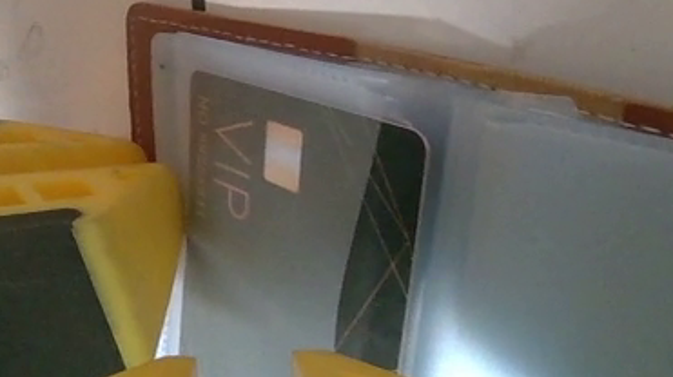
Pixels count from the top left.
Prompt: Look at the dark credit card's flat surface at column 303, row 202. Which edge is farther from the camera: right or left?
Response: the left edge

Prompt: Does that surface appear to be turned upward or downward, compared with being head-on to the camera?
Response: downward

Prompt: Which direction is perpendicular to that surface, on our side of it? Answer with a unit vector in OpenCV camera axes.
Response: (-0.60, 0.20, -0.78)

